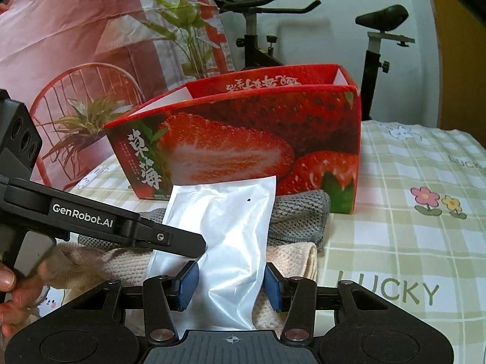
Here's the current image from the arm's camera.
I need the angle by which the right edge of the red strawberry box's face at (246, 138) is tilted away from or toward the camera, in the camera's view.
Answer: 20 degrees toward
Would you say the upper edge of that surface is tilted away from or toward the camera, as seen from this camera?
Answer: Toward
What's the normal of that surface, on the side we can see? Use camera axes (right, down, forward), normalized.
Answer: (-0.34, 0.56, -0.76)
